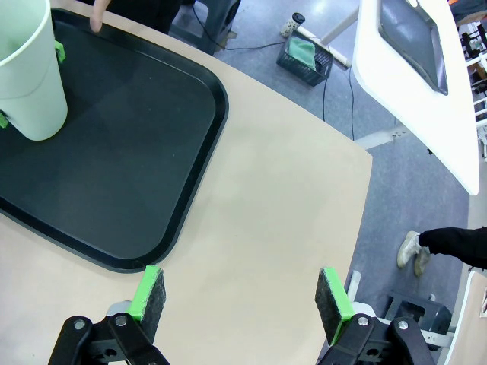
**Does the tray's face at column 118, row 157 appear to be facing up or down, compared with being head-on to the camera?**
Up

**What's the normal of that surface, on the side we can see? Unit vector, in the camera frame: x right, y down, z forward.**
[0.36, -0.16, -0.92]

